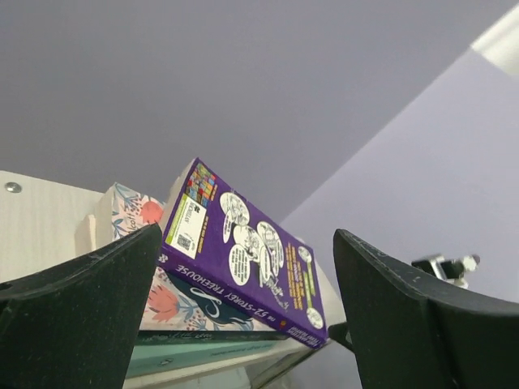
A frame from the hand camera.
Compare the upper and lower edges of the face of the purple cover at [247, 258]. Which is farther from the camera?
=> The upper edge.
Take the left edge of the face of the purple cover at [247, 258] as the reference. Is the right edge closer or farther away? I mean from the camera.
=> Farther away.
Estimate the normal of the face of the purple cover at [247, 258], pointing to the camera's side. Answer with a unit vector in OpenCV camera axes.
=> x=0.68, y=-0.60, z=-0.42
